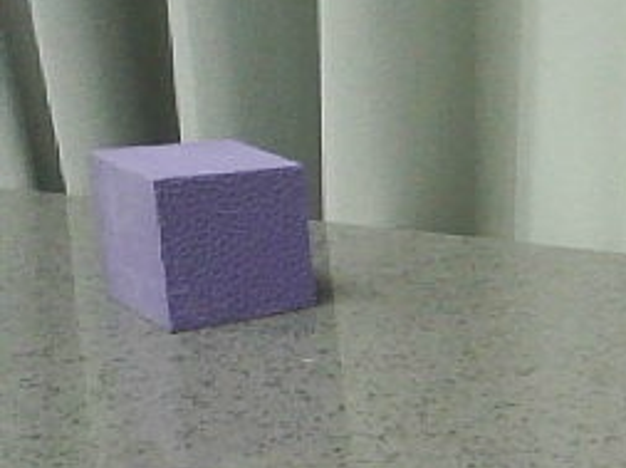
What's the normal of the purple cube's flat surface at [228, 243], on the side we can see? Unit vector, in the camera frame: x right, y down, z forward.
x=0.49, y=0.18, z=-0.86
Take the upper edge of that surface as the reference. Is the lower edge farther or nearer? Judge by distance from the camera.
farther
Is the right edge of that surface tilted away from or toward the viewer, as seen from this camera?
away
